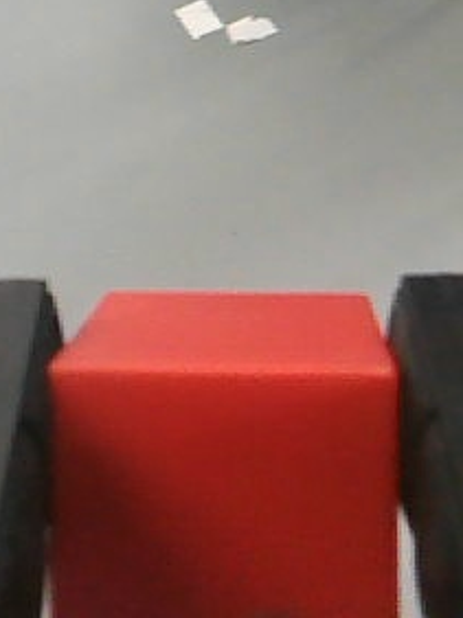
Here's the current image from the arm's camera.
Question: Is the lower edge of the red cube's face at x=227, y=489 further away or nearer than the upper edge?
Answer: further away

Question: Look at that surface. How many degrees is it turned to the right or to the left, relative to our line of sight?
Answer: 1 degree to the left

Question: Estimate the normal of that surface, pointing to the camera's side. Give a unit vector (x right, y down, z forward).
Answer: [-0.01, 0.42, -0.91]

